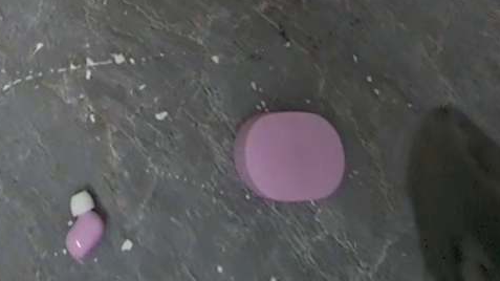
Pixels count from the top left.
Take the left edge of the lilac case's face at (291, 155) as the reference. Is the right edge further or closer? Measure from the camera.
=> further
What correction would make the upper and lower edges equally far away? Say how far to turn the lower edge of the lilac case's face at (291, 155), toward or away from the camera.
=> turn it 2 deg toward the camera
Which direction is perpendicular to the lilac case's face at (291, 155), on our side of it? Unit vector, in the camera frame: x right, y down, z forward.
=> (0.38, 0.02, -0.93)
